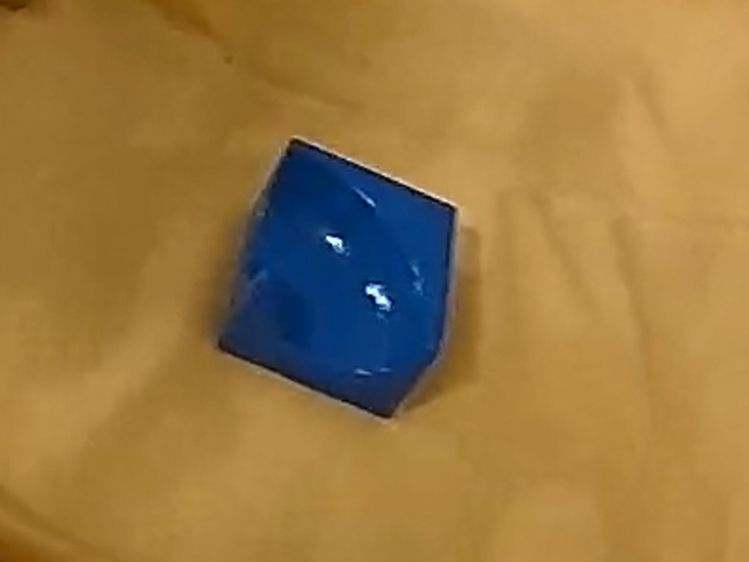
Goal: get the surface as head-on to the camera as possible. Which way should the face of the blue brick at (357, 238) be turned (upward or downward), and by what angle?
turn it 25 degrees down
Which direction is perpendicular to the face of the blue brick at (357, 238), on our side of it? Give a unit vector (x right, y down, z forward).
[0.06, -0.39, -0.92]
